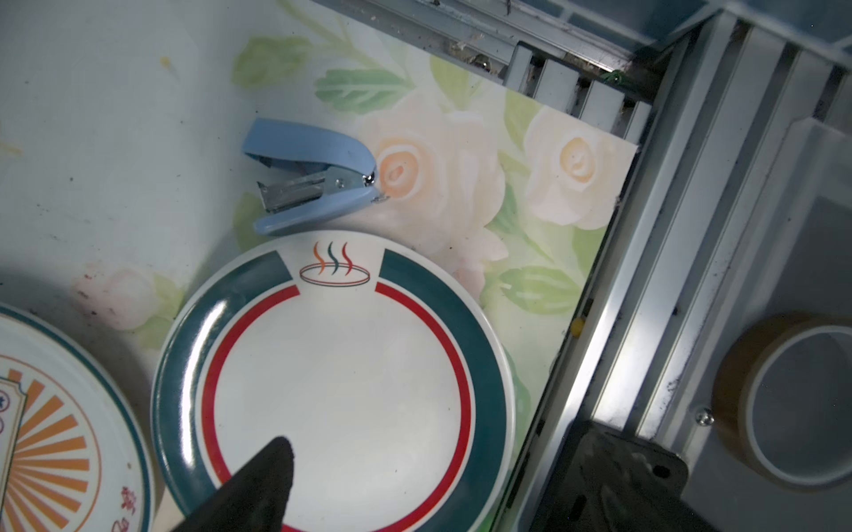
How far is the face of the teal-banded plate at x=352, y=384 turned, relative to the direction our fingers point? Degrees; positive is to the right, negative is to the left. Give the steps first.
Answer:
Normal (right, down, forward): [0.00, 0.08, -1.00]
Fingers: [0.01, -0.42, 0.91]
Result: 1
